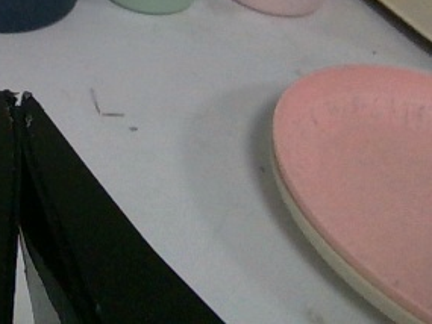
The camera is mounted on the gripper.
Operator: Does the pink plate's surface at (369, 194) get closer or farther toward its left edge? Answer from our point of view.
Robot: Closer
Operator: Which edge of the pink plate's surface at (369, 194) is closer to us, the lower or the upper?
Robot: Lower
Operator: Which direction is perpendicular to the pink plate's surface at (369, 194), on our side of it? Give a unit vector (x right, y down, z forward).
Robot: (0.31, -0.68, -0.67)
